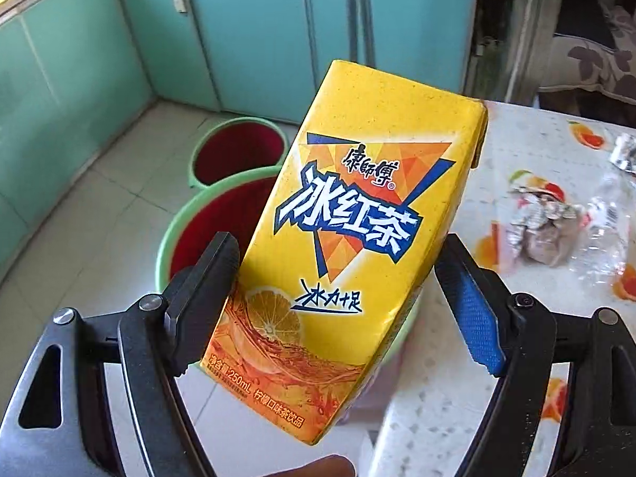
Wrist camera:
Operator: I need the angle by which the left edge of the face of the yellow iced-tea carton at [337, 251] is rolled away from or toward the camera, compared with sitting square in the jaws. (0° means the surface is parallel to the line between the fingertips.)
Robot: 18° away
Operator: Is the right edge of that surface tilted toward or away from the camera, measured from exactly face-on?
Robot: Toward
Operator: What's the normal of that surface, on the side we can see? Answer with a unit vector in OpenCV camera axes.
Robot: x=-0.34, y=-0.01, z=-0.94
